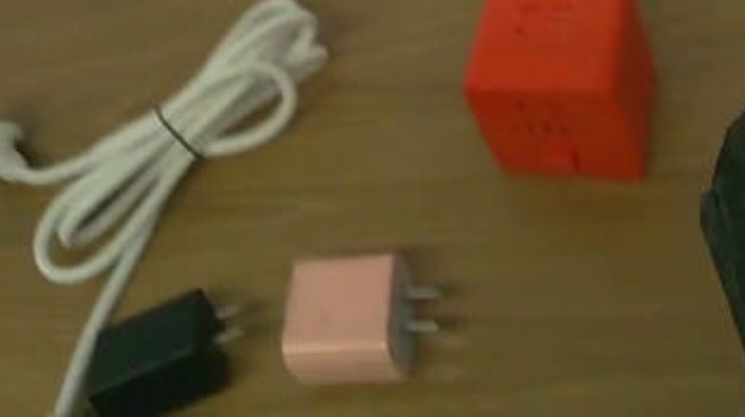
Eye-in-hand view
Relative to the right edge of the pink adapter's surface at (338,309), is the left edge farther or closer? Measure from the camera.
farther
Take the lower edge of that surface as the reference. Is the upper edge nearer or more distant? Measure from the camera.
more distant
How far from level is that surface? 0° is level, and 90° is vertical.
2 deg
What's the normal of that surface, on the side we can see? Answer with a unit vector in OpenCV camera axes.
x=-0.34, y=-0.51, z=-0.79
